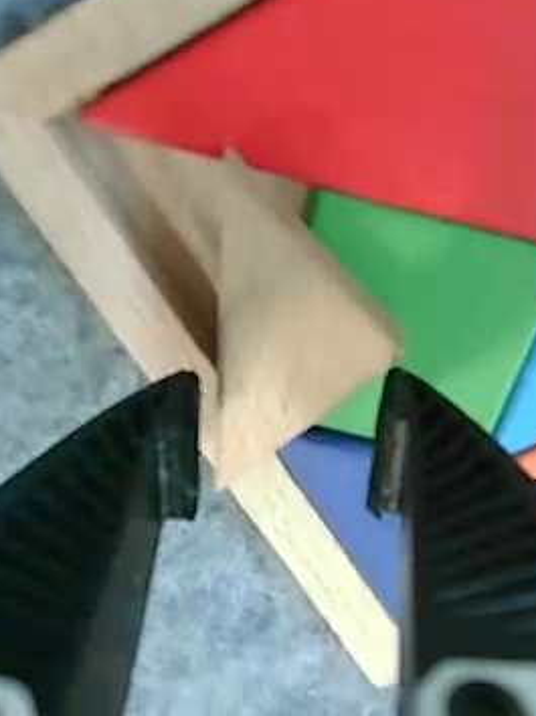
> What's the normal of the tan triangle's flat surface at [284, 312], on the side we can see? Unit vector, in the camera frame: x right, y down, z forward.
x=-0.11, y=0.47, z=-0.88
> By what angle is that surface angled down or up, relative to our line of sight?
25 degrees down.
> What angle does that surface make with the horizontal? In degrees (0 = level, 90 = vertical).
8 degrees.
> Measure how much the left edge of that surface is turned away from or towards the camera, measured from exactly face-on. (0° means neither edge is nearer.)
6 degrees away from the camera.
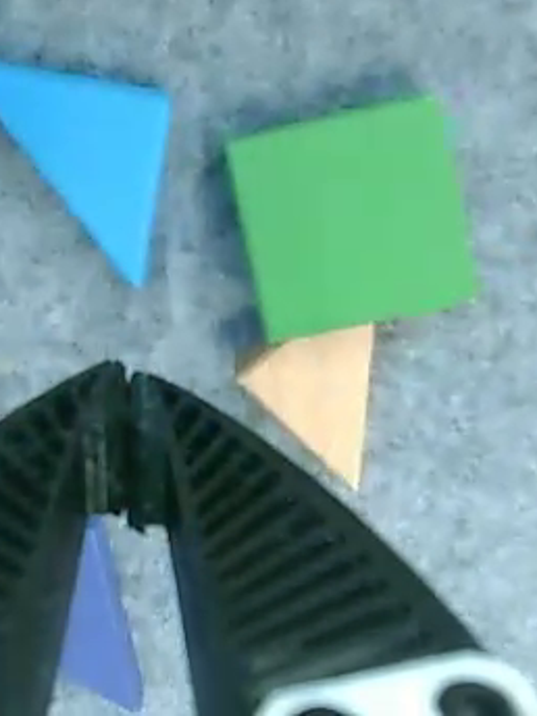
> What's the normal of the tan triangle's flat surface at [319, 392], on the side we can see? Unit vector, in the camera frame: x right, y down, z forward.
x=0.11, y=0.45, z=-0.89
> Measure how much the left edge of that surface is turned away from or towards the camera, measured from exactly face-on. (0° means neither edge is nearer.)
10 degrees towards the camera.
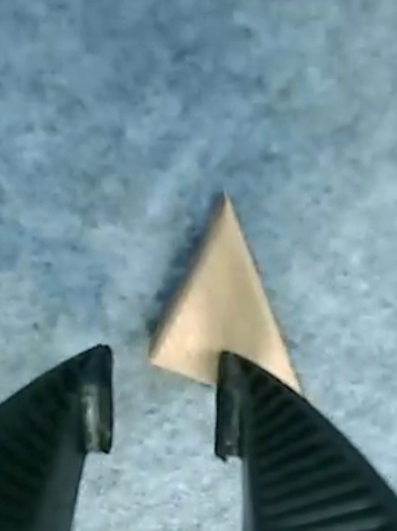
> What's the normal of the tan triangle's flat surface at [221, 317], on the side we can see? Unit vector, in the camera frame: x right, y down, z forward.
x=0.06, y=0.46, z=-0.89
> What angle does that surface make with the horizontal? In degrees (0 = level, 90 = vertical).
4 degrees.
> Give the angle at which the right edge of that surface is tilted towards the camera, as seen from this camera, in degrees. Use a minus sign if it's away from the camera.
-6
